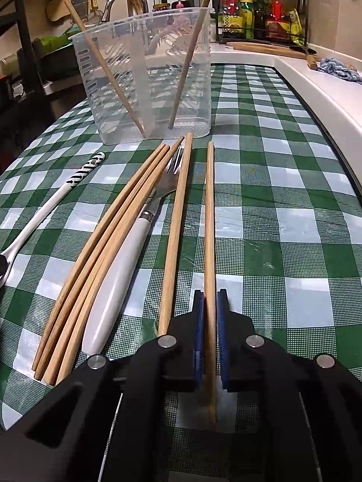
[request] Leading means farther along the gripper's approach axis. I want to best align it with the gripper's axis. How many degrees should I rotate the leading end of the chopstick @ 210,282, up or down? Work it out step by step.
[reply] Ends: upper 208,141; lower 211,421
Axis, lower to upper (right, down, forward): (0.07, -0.80, 0.60)
Fingers: (0.12, -0.25, 0.96)
Result: turn it 38 deg down
